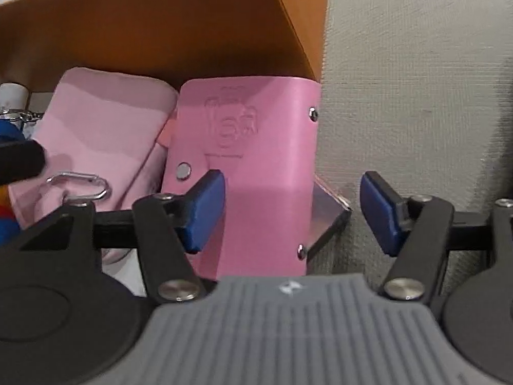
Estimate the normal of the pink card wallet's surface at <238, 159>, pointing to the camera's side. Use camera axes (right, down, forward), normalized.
[-0.37, -0.18, -0.91]
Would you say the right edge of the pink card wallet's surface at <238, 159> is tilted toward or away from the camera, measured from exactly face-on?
Toward the camera.
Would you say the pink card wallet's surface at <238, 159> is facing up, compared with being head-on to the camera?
Yes.
